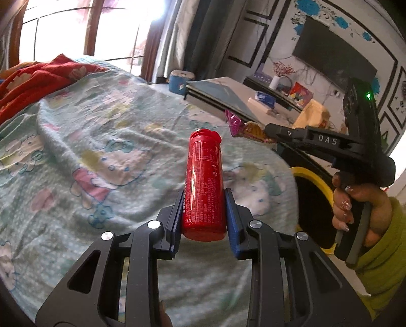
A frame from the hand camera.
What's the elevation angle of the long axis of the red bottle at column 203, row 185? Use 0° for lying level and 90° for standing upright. 3°
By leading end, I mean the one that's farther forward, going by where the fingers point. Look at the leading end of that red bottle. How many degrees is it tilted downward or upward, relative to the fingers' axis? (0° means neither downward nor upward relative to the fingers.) 32° up
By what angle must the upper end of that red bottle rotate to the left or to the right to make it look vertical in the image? 0°
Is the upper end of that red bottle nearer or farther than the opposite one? farther
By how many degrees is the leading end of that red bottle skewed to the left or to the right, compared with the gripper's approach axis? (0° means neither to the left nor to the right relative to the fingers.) 0°
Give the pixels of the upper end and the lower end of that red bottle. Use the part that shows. column 203, row 129 and column 204, row 241
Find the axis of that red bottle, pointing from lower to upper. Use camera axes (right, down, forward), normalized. [0.00, -0.75, 0.66]
